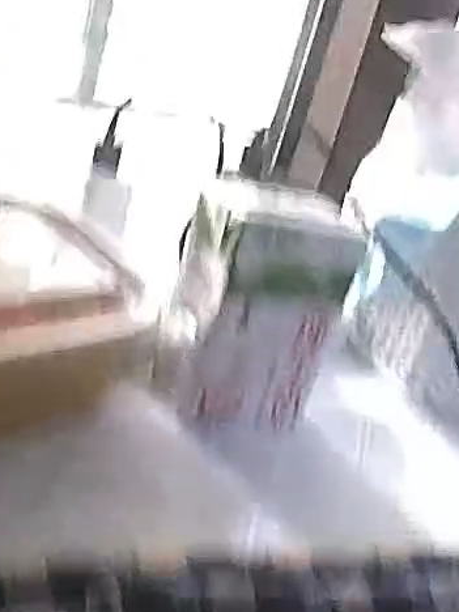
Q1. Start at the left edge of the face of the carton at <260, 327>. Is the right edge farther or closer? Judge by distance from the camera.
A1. Farther

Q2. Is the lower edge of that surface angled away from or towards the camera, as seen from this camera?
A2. Away

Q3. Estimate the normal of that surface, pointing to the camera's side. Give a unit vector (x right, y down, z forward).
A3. (0.41, 0.45, -0.79)

